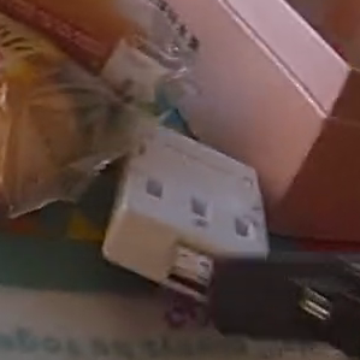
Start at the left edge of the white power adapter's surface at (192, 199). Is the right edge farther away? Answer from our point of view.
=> Yes.
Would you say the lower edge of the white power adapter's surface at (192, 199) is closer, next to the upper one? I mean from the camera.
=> Yes.
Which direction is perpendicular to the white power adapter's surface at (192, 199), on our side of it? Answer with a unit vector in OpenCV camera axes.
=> [0.37, -0.82, -0.44]
